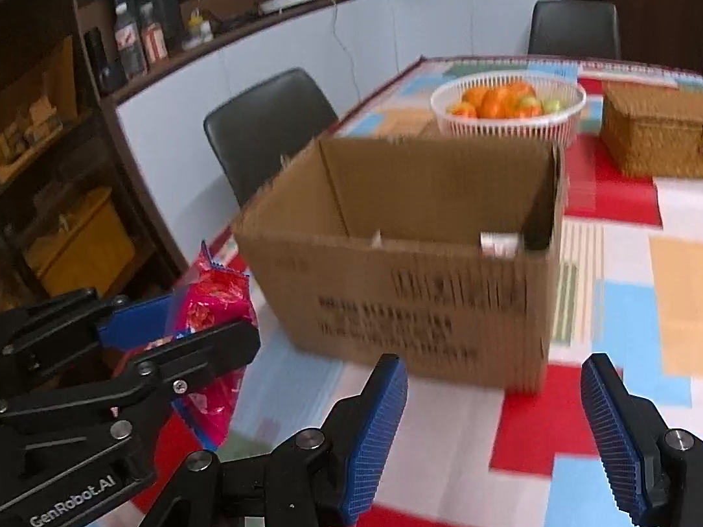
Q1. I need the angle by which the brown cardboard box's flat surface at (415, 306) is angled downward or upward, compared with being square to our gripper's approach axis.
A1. 28 deg downward

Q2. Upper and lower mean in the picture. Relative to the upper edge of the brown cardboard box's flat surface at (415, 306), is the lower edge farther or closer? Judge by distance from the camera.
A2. Farther

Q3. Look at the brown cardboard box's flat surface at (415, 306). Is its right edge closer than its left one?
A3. Yep

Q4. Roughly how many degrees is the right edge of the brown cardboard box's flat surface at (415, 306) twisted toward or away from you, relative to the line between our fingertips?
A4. 11 deg toward me

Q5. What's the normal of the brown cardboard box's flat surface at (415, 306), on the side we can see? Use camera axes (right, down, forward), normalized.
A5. (-0.42, 0.68, -0.59)

